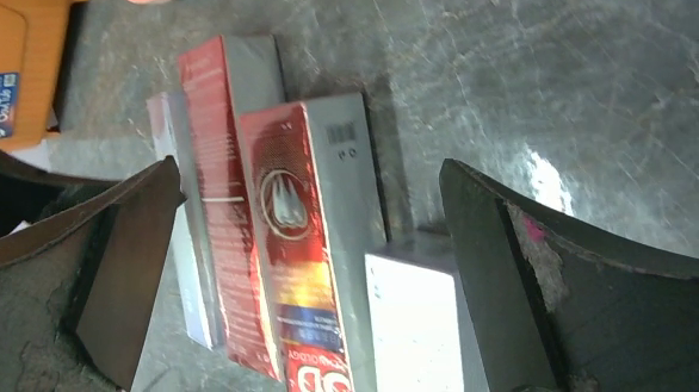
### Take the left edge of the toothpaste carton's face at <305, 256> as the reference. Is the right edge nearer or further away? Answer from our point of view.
Nearer

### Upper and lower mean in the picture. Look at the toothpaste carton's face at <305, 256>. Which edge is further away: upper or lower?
The lower edge

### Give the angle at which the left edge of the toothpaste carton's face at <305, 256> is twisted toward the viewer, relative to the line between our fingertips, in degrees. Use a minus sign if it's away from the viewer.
-45

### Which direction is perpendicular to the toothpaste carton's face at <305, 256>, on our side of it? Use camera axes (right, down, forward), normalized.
(-0.65, 0.25, -0.72)

